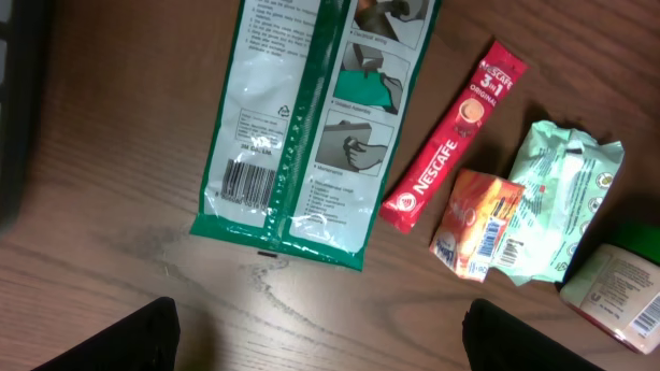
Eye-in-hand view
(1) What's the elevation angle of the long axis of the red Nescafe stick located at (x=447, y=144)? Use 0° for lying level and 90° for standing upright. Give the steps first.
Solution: Ends: lower (x=392, y=225); upper (x=511, y=49)
Axis, upper to lower (right, down, forward): (-0.53, 0.84, 0.12)
Up: (0.09, 0.20, -0.98)
Result: 0 deg
